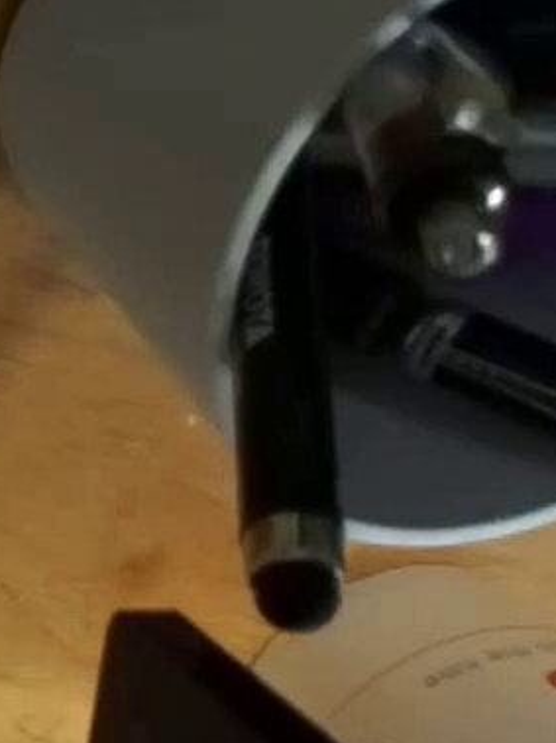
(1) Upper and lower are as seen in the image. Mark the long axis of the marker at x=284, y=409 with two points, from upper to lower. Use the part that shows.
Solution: x=273, y=187 and x=294, y=631
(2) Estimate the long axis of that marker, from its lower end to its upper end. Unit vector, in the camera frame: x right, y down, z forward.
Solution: x=-0.04, y=-0.72, z=0.69
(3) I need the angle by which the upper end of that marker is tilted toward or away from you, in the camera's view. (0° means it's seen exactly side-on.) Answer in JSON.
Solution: {"direction": "away", "degrees": 43}
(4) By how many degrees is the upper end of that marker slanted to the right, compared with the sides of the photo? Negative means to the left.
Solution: -3
